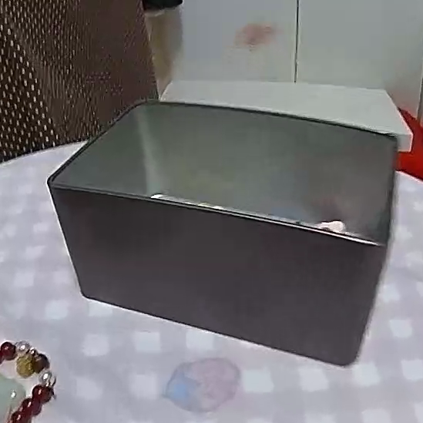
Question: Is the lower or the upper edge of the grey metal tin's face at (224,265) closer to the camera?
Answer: The upper edge

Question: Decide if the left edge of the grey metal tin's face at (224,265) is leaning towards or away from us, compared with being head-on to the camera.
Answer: Away from us

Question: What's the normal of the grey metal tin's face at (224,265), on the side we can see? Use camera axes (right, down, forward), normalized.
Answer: [-0.34, 0.55, -0.76]

